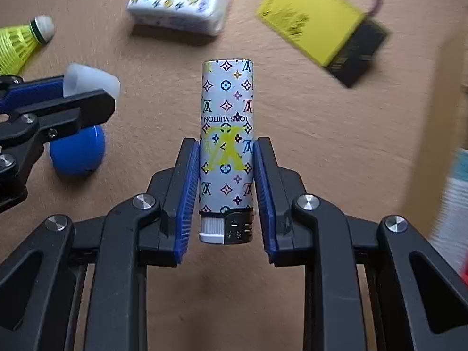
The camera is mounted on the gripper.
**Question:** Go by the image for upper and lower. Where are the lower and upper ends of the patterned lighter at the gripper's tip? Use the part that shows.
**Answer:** (221, 244) and (229, 58)

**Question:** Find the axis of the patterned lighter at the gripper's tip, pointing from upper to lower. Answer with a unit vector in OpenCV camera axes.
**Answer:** x=-0.04, y=1.00, z=0.03

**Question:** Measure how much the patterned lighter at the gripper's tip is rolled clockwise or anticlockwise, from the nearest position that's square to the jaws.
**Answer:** clockwise by 3 deg

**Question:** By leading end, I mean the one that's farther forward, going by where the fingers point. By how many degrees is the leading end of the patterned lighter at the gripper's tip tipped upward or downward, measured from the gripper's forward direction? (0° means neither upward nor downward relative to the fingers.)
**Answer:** up by 57 deg

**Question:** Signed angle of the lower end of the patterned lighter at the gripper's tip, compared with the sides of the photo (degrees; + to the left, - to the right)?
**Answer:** 2

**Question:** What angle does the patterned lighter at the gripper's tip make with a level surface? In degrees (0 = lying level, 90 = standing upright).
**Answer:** 6 deg

